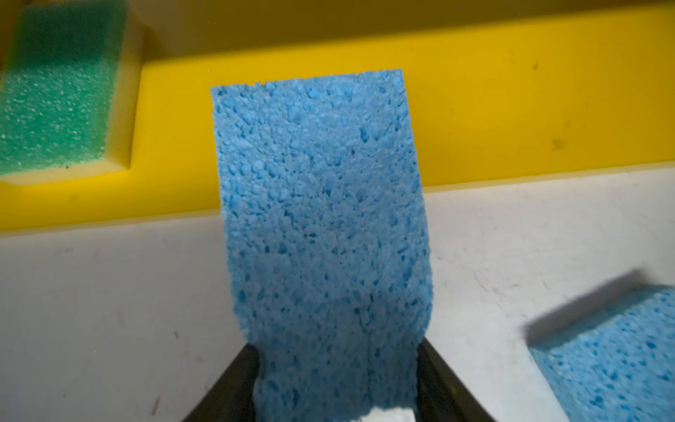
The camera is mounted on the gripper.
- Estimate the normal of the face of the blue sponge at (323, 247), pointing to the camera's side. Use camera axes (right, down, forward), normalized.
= x=0.05, y=-0.14, z=-0.99
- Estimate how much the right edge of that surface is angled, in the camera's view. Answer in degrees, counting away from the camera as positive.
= 0
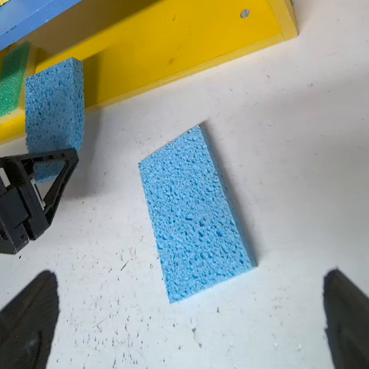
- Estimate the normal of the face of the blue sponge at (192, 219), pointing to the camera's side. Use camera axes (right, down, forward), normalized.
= x=-0.53, y=-0.17, z=-0.83
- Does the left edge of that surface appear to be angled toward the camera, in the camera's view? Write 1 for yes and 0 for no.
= 0
